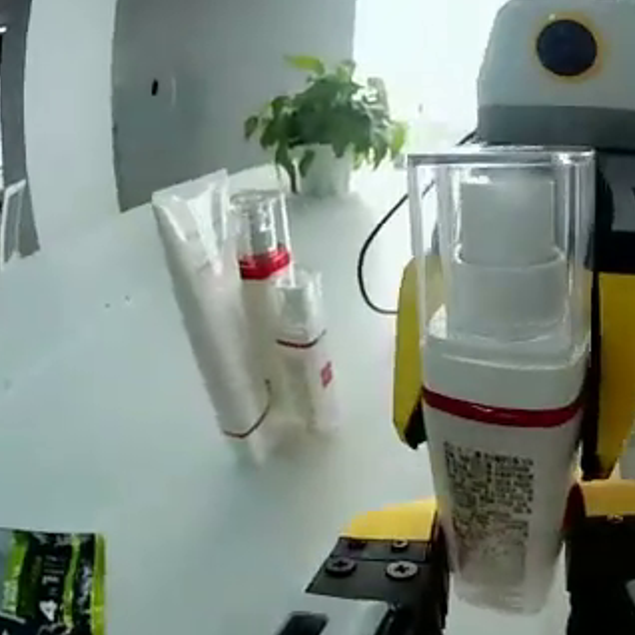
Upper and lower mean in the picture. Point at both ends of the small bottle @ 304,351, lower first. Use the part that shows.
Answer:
317,433 and 295,268
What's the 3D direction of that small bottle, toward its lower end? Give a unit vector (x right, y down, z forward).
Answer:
x=0.08, y=0.91, z=0.41
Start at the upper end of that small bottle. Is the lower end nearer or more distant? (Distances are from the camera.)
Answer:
more distant
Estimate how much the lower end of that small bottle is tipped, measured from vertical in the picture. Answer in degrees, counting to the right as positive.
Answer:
8
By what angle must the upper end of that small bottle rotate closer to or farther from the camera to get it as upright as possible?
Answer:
turn it closer to the camera by 3 degrees
